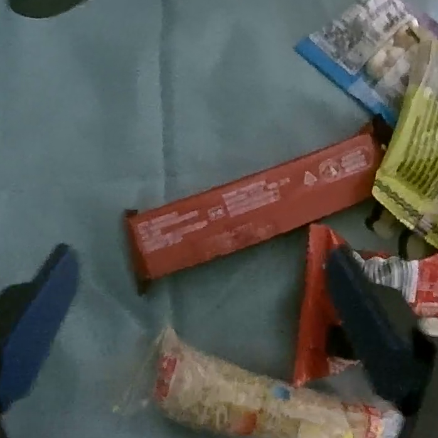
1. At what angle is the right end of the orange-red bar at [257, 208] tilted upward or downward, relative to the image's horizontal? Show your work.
Ends: right [384, 153]; left [128, 256]
Result: 22 degrees upward.
